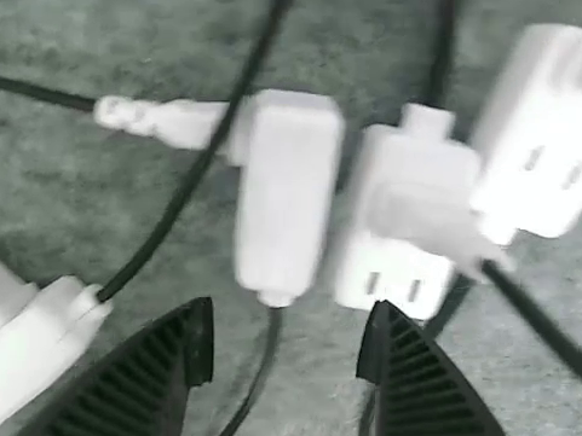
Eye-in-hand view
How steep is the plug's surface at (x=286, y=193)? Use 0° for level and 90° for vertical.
5°

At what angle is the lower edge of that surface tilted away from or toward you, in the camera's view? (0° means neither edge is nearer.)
20° away from me

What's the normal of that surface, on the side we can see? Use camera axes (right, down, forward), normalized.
[-0.01, 0.38, -0.92]

